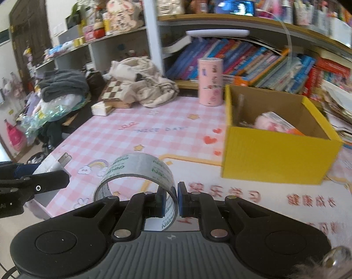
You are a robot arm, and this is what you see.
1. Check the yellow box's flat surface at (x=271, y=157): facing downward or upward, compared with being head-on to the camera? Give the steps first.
Normal (right, down, forward): (-0.26, 0.60, -0.76)
Result: down
